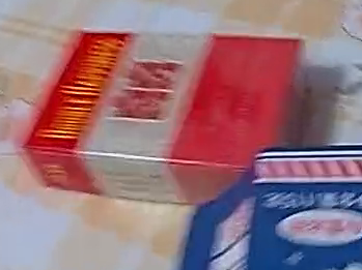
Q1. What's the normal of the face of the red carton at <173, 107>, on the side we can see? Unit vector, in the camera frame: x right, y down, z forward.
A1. x=-0.25, y=-0.60, z=-0.76

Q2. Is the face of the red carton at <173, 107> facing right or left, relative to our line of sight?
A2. left

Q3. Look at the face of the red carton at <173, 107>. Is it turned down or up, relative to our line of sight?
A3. up

